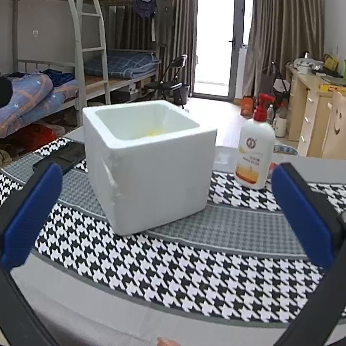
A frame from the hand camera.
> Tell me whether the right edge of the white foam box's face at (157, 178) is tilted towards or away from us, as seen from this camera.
Away from us.
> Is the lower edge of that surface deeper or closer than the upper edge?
Deeper.
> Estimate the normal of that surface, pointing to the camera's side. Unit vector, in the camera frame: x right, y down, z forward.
(0.51, 0.47, -0.72)
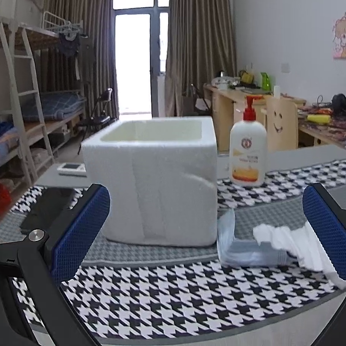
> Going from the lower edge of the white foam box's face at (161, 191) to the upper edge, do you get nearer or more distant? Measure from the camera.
Nearer.
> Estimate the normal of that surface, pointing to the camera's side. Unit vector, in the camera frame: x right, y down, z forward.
(-0.11, 0.42, -0.90)
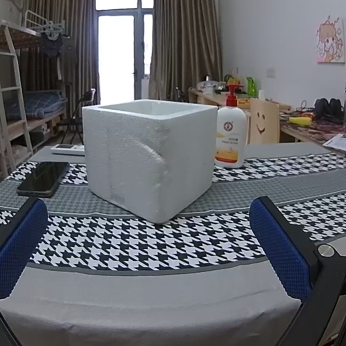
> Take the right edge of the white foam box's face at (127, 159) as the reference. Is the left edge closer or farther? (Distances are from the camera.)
Farther.
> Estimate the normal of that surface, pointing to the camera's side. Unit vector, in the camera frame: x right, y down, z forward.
(-0.56, 0.31, -0.77)
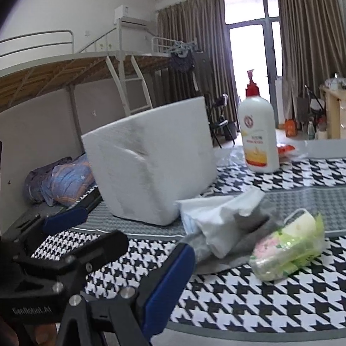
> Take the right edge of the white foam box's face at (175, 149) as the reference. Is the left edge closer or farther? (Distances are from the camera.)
Closer.
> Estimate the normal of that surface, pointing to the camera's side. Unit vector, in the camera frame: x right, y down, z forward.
(0.73, 0.00, -0.68)
